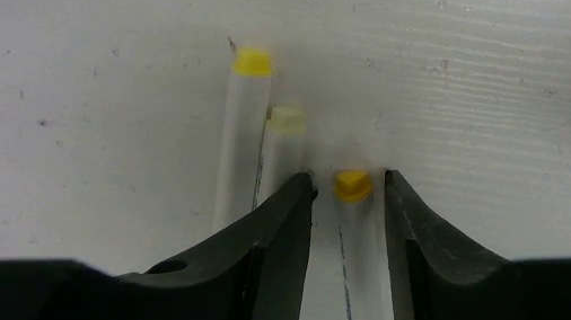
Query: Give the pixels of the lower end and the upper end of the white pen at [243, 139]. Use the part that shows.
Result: [229, 232] and [256, 49]
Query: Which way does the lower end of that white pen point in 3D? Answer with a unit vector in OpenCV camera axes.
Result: [-0.16, 0.92, 0.36]
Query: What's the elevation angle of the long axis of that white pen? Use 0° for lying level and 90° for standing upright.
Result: 0°
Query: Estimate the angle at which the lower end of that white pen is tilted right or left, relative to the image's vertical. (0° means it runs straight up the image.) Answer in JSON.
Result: {"direction": "left", "degrees": 9}
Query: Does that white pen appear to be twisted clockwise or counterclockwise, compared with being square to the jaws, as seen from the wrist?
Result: clockwise
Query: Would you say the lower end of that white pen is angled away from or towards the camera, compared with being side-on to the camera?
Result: away
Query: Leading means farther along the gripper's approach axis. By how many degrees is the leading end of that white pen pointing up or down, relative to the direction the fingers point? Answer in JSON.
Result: {"direction": "up", "degrees": 55}
